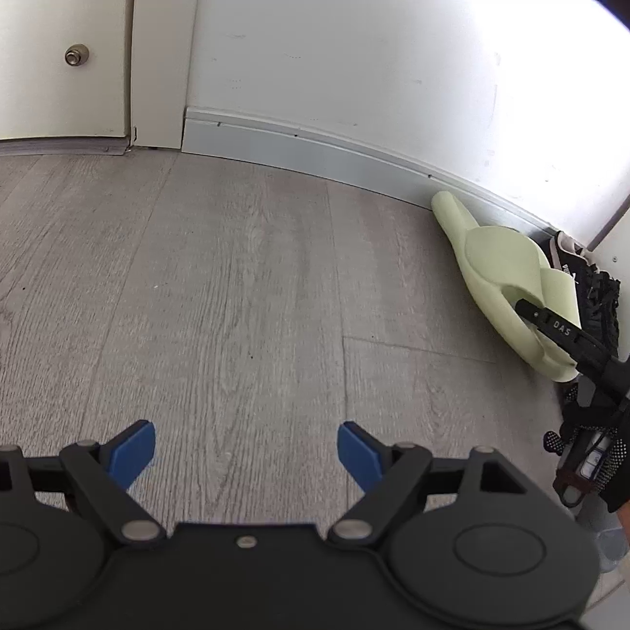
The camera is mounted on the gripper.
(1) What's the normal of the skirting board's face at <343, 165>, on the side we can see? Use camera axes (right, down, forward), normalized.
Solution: x=0.05, y=0.79, z=-0.62
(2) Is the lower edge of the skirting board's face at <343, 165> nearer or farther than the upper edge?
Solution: Farther.
